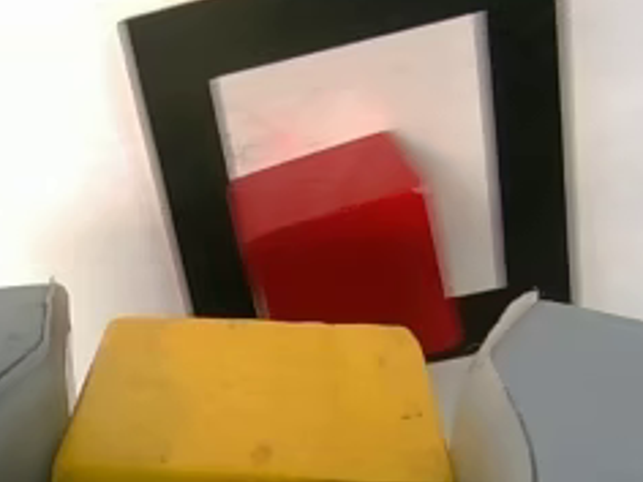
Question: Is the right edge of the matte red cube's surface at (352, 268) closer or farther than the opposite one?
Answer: Farther

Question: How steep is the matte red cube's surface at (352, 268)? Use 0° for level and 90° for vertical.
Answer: 2°

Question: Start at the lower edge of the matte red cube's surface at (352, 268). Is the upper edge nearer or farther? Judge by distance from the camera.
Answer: Nearer

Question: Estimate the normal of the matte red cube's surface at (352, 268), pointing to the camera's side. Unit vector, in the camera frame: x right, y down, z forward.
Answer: (0.13, 0.34, -0.93)

